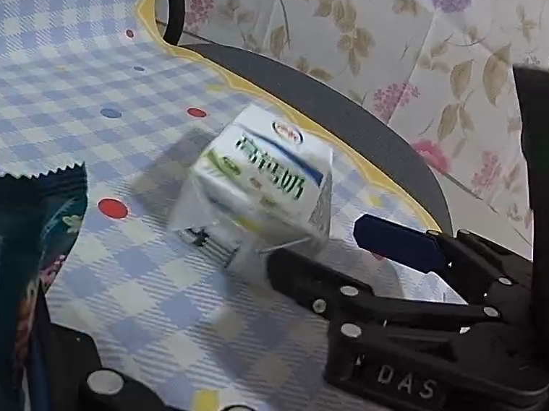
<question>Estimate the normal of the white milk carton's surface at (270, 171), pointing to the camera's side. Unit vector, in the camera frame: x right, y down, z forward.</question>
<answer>(0.48, -0.64, -0.59)</answer>
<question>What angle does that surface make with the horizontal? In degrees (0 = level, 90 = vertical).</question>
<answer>9°.</answer>
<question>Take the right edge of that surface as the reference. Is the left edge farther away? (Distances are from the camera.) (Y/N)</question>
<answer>N</answer>
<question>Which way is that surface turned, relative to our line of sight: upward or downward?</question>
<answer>Upward.</answer>
